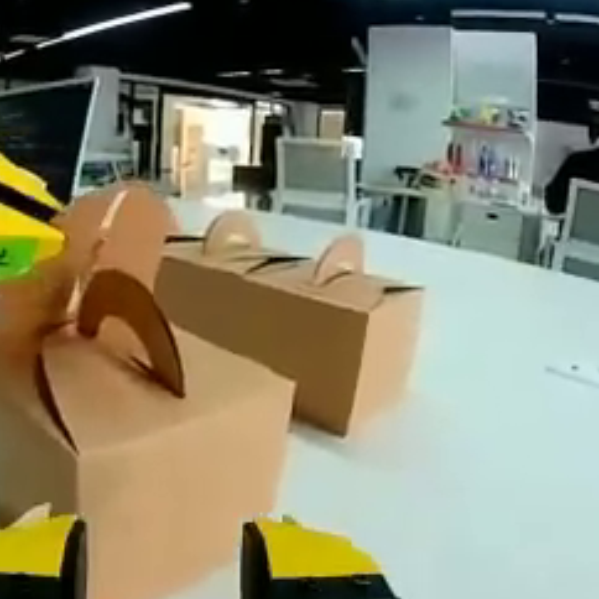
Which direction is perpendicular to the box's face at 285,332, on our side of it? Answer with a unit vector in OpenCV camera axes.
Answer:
[-0.56, 0.17, -0.81]
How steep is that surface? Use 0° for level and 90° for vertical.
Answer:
90°
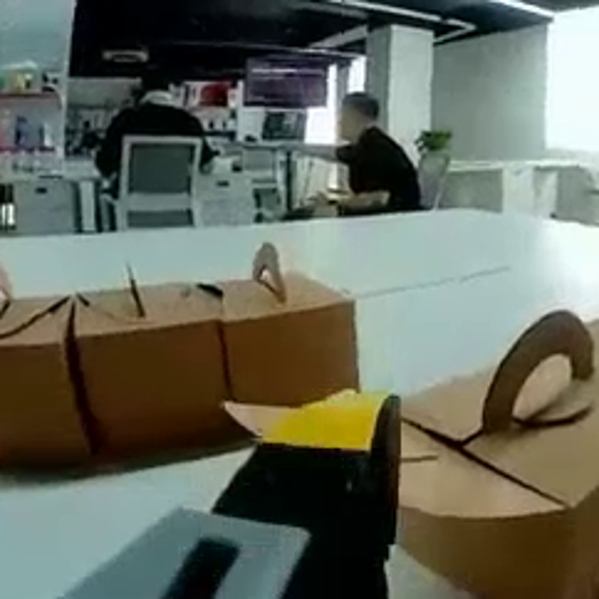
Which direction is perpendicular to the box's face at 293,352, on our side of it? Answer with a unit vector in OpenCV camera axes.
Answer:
[0.37, 0.25, -0.89]
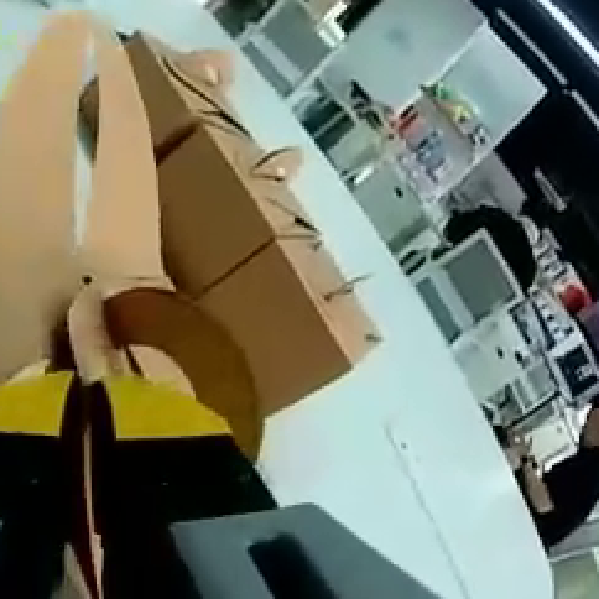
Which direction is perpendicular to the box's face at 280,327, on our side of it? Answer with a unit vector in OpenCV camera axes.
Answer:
[-0.34, 0.09, -0.94]
